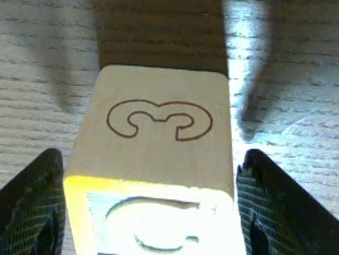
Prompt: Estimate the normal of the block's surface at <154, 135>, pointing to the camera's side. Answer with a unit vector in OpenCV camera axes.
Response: (0.02, -0.66, -0.75)

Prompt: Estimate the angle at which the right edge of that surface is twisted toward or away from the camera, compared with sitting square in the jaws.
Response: 1 degree toward

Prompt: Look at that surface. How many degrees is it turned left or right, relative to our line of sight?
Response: 0 degrees

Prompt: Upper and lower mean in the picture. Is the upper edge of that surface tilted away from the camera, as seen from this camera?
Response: Yes

